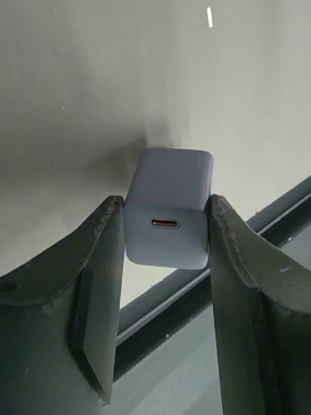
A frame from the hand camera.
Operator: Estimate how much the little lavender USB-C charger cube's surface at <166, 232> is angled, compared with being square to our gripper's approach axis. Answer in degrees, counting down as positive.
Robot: -16
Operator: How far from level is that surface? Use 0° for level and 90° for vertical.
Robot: 51 deg
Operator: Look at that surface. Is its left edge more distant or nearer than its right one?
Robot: More distant
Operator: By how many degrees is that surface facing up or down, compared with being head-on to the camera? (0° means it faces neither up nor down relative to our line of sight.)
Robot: Down by 44 deg
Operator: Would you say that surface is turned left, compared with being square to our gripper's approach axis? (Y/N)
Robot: Y
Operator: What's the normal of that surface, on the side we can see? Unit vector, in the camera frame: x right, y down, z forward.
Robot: x=-0.17, y=0.65, z=-0.74
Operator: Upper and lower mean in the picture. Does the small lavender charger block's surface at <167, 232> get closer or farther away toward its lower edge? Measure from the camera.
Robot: Farther away
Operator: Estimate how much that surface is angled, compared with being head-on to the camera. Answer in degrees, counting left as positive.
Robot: 12
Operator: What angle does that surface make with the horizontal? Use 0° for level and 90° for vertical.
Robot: 52 deg
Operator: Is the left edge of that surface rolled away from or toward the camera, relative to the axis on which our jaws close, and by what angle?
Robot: Away by 9 deg
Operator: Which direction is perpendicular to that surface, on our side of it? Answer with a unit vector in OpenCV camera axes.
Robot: x=-0.18, y=0.65, z=-0.74
